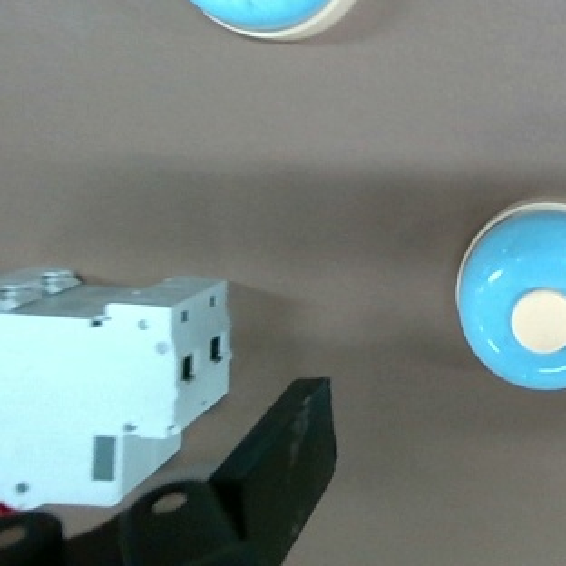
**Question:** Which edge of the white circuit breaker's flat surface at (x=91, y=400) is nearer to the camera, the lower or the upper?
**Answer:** the upper edge

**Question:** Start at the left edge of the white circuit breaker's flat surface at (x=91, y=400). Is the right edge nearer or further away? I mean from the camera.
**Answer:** nearer

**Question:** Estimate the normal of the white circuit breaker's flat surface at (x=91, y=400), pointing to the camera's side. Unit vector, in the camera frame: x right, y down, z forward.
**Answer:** (-0.37, 0.25, -0.89)

